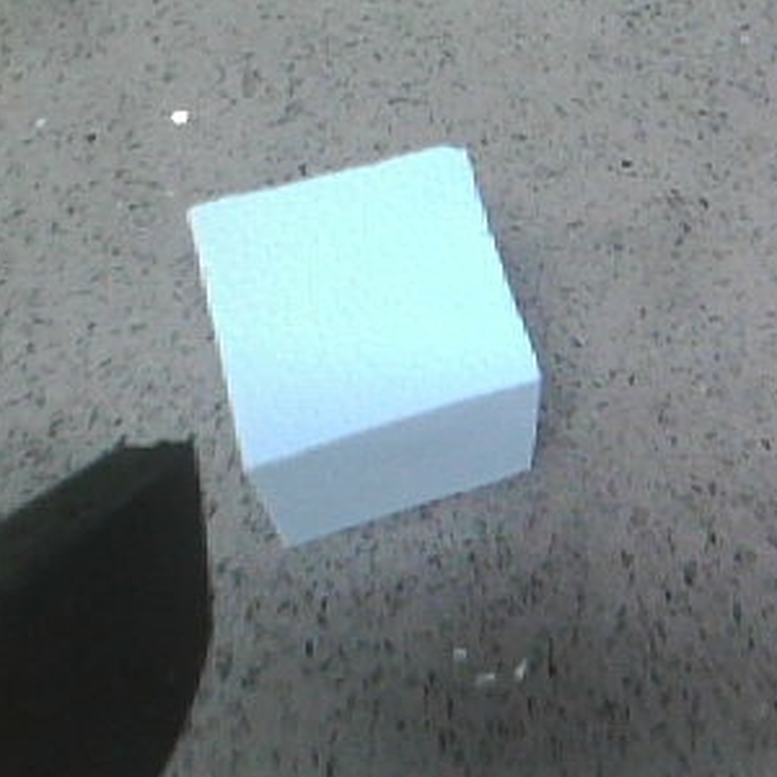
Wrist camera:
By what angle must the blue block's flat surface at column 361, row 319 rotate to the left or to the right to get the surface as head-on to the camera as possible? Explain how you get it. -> Normal (right, down, forward): x=-0.07, y=-0.36, z=-0.93
Result: turn it to the right by 5 degrees
